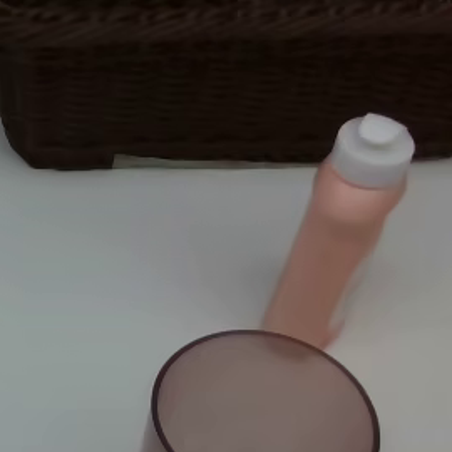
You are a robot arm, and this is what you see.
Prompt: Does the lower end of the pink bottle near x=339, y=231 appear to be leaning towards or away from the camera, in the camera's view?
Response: Away.

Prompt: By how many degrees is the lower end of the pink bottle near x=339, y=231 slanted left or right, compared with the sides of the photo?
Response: 22 degrees left.

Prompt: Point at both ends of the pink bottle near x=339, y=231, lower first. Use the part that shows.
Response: x=295, y=339 and x=386, y=117

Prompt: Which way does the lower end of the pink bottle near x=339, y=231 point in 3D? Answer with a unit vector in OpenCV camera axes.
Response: x=-0.18, y=0.71, z=0.68

